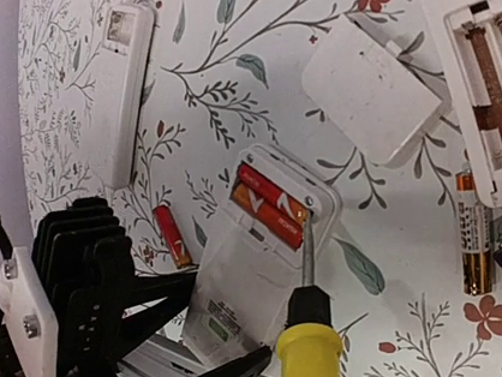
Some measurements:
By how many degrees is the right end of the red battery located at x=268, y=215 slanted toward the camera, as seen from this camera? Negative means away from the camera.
26

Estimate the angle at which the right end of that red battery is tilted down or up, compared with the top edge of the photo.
down by 38 degrees

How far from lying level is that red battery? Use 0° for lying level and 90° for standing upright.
5 degrees

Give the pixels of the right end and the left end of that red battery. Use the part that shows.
x=303, y=242 and x=234, y=188

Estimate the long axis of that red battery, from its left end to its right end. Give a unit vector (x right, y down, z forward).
x=0.68, y=0.53, z=-0.51

